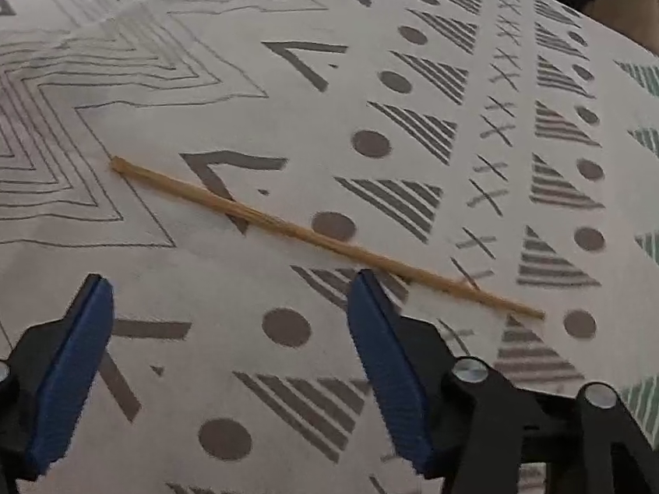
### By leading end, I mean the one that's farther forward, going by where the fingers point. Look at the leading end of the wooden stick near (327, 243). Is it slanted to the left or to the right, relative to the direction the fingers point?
to the left

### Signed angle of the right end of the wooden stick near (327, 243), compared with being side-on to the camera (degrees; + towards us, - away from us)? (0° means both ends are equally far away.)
-2

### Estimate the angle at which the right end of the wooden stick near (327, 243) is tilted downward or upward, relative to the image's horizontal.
20° downward

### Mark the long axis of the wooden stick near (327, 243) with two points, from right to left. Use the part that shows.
(544, 317) and (109, 160)

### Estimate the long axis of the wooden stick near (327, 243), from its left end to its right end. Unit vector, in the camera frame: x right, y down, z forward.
[0.94, 0.34, 0.03]

